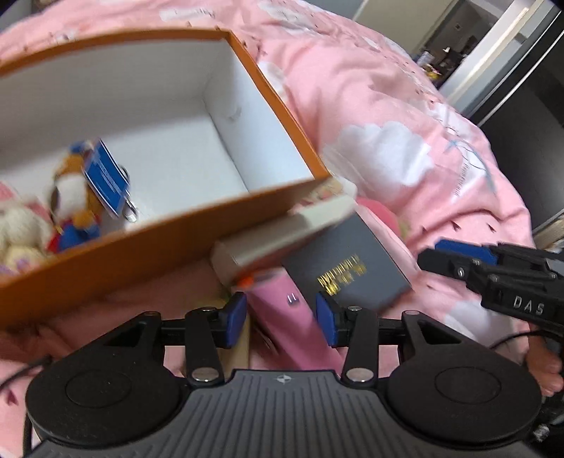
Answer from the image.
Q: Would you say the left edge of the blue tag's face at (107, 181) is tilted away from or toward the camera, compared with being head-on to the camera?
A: toward
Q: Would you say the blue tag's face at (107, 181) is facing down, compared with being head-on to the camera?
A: nope
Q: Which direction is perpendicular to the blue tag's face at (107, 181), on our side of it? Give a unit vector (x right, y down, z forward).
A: (1.00, -0.07, 0.02)
